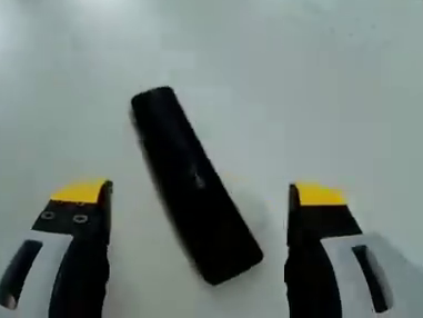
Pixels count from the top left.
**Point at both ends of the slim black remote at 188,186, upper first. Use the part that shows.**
145,91 and 237,276

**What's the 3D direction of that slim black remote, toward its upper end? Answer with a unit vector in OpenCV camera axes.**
(-0.46, -0.82, 0.35)

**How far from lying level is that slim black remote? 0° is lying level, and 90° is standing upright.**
1 deg

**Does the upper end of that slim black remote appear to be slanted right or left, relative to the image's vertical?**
Left

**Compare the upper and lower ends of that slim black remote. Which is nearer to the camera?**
The lower end

